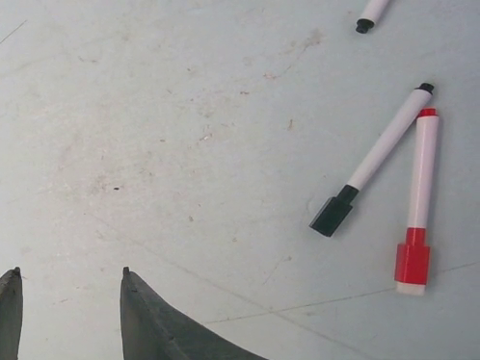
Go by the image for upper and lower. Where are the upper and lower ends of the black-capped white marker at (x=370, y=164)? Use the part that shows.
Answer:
(x=431, y=84) and (x=318, y=232)
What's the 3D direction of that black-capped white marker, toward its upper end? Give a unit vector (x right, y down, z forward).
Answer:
x=0.54, y=-0.83, z=0.13
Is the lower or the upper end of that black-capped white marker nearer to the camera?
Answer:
The lower end
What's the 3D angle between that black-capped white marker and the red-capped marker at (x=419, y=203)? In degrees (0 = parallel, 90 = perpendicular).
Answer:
29 degrees
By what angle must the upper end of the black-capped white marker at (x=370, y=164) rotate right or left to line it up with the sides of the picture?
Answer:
Turn it left by 37 degrees
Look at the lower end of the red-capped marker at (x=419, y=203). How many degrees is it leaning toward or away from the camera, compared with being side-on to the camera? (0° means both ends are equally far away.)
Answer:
Toward the camera by 5 degrees
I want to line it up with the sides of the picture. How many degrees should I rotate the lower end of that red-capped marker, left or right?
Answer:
Turn it right by 6 degrees
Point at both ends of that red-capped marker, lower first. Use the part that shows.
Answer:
(x=409, y=294) and (x=430, y=108)
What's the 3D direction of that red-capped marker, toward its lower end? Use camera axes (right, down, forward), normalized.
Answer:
x=-0.07, y=0.99, z=-0.13
